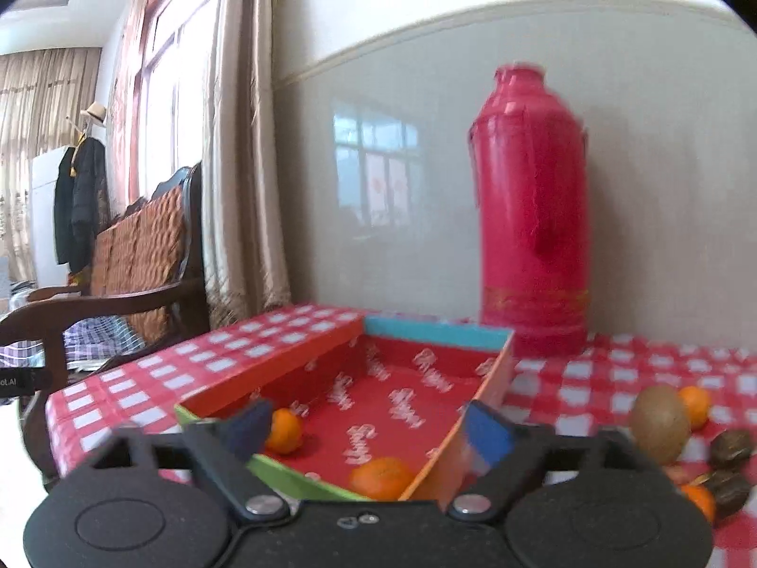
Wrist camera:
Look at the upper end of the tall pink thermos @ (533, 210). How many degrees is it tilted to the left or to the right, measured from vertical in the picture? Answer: Left by 4 deg.
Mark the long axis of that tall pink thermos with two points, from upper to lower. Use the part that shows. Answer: (513, 64) and (532, 358)
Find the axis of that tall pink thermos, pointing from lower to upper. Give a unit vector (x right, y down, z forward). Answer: x=-0.10, y=-0.98, z=-0.19
